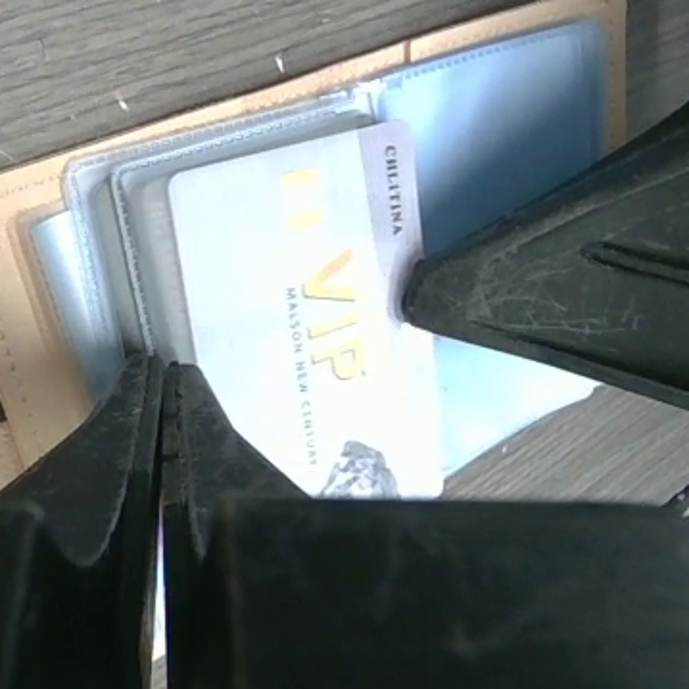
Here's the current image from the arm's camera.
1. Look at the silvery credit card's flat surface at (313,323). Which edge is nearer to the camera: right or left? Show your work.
Normal (right, down, forward): x=0.62, y=0.25, z=-0.75
Result: left
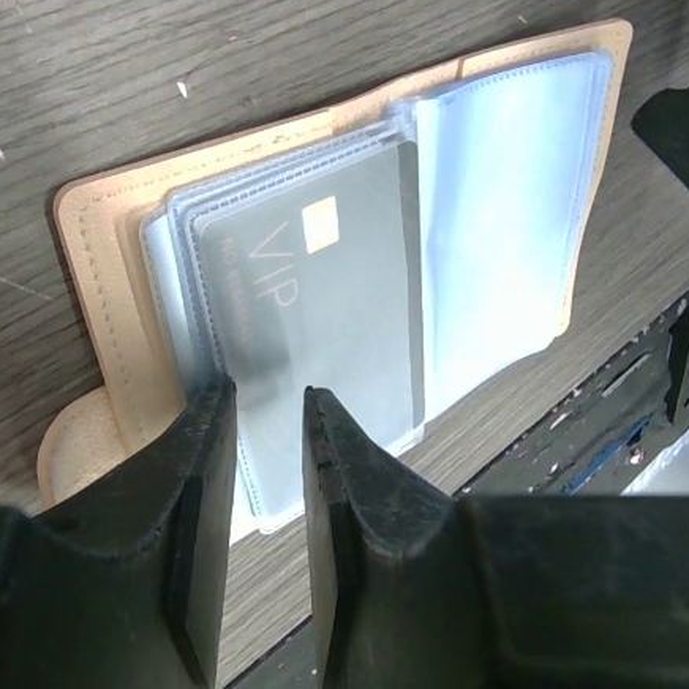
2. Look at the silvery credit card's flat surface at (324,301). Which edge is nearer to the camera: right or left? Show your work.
Normal (right, down, forward): x=0.67, y=0.40, z=-0.63
Result: left
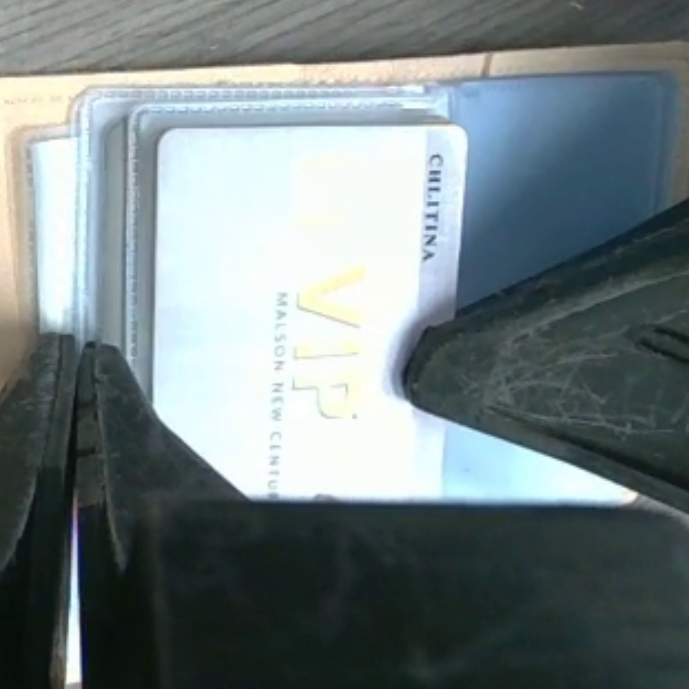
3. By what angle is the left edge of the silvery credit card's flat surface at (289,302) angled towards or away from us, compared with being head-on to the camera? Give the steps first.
Normal (right, down, forward): x=0.48, y=0.27, z=-0.84
Result: towards by 26°
